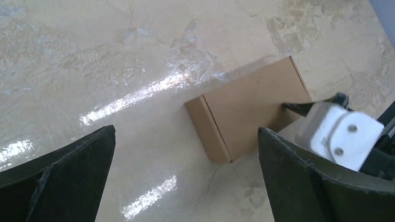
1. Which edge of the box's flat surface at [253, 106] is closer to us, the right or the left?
The left edge
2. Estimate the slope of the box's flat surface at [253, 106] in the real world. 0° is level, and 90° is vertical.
2 degrees
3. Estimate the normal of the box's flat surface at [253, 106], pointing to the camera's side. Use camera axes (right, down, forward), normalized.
(0.40, -0.14, -0.91)
